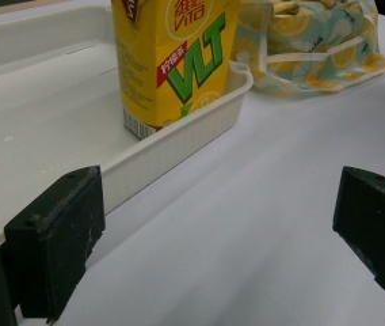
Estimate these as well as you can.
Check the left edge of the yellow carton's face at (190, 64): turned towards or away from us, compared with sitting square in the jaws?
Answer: towards
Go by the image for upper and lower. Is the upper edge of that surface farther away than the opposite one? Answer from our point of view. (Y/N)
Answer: N
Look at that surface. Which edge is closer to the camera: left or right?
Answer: left
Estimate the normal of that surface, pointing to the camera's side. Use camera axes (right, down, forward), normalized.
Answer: (0.66, 0.52, -0.54)
